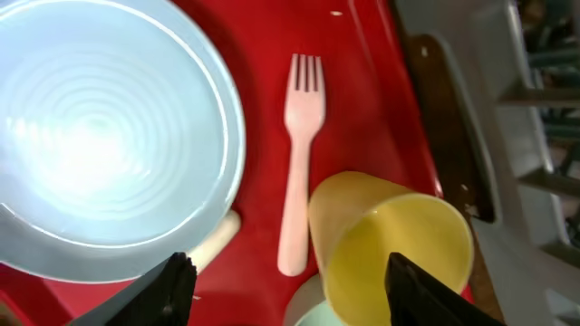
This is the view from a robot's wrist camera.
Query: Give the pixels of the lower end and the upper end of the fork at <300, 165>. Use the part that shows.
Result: <290, 276> and <311, 55>
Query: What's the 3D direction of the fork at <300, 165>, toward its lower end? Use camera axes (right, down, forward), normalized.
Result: x=-0.08, y=0.96, z=0.27
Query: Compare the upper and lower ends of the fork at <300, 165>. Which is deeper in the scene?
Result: The lower end
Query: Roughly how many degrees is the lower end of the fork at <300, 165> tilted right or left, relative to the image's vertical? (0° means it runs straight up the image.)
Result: Left by 5°
